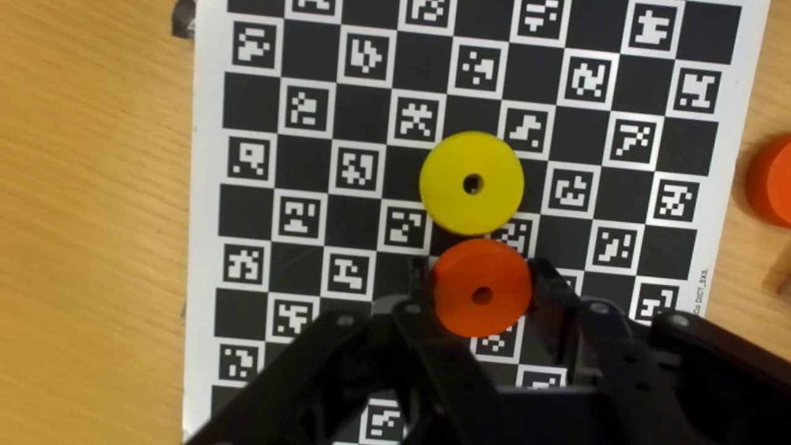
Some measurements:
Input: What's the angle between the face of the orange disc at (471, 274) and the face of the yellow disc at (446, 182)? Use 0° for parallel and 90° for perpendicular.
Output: 10°
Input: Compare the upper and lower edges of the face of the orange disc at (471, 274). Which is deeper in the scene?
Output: Lower
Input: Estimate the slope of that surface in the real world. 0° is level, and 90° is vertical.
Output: 8°
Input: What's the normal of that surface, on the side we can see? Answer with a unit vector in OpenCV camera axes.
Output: x=0.02, y=0.27, z=-0.96
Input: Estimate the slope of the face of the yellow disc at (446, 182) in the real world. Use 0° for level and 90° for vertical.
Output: 3°
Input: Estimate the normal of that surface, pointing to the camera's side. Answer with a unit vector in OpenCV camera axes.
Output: x=-0.03, y=0.11, z=-0.99
